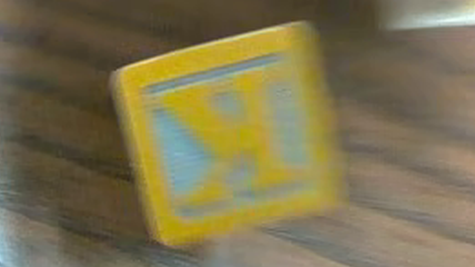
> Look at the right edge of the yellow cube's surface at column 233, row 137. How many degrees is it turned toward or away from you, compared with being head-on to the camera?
12° away
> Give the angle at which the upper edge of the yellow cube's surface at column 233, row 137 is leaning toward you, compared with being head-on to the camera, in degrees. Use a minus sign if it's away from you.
5
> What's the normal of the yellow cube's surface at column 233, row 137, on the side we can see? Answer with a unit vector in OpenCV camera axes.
(0.21, 0.09, -0.97)
